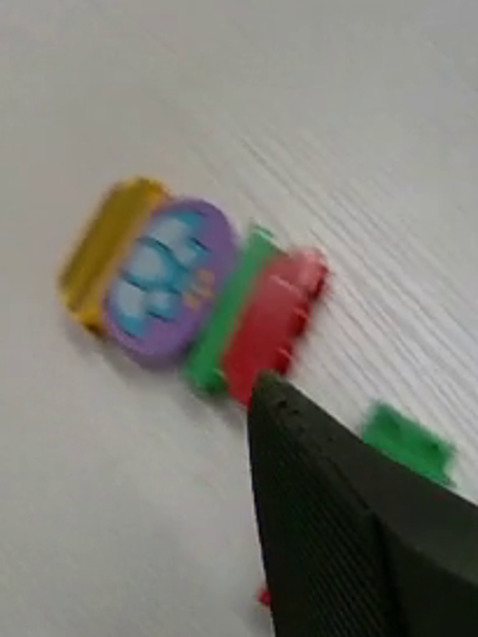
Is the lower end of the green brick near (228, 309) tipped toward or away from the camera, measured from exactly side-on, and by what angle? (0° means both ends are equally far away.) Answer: toward by 10 degrees
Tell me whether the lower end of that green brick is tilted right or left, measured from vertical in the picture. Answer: left
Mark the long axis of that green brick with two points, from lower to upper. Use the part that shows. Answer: (190, 387) and (266, 230)
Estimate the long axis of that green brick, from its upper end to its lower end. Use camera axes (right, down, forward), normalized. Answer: x=-0.43, y=0.89, z=-0.18
